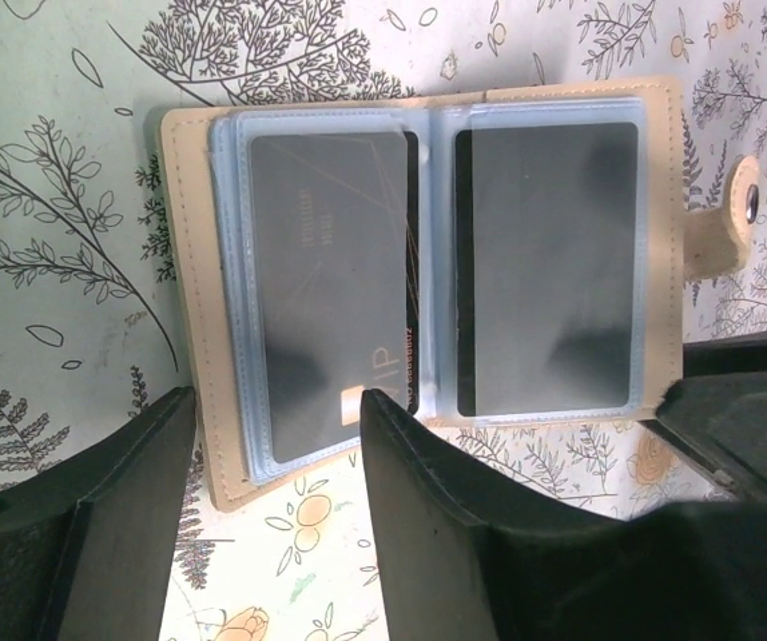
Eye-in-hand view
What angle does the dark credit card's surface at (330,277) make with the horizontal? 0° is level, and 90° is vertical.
4°
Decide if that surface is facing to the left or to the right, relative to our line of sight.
right
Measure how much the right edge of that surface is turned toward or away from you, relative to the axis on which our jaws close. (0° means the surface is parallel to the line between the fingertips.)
away by 26°
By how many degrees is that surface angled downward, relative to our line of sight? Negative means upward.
8
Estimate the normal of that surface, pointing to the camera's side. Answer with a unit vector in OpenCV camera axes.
(0.58, 0.19, -0.79)
